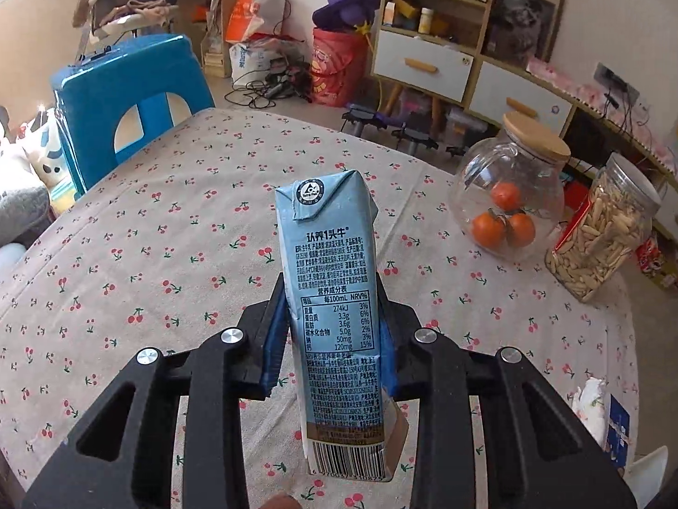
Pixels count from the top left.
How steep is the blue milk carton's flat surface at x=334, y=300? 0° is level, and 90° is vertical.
37°
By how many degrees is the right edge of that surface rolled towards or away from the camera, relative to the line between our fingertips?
towards by 15°
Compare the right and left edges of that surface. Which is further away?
left
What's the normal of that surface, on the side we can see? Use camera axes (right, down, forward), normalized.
x=-0.21, y=-0.09, z=-0.97
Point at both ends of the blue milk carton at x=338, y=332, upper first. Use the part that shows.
x=320, y=174 and x=356, y=485
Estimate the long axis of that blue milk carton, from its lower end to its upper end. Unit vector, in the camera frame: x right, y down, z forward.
x=-0.12, y=-0.98, z=0.13
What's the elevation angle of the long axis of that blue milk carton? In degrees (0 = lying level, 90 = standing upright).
29°
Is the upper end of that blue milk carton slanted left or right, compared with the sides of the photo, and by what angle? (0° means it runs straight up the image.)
left by 7°
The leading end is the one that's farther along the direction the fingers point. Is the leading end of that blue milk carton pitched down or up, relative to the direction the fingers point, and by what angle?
up by 58°
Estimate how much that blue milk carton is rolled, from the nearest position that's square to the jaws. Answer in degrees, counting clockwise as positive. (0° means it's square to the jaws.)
-8
